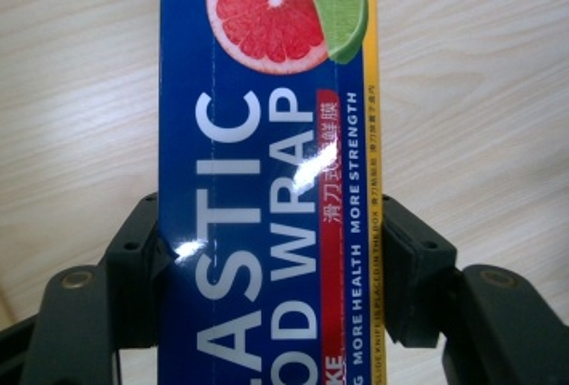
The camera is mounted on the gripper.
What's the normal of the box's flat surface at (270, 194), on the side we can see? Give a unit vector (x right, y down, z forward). [0.20, -0.07, -0.98]
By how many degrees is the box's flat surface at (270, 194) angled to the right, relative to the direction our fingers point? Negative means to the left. 2
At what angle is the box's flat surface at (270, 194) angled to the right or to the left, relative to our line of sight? 9° right.
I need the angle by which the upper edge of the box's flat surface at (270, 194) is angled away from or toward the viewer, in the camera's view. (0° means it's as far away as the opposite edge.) 4° away.
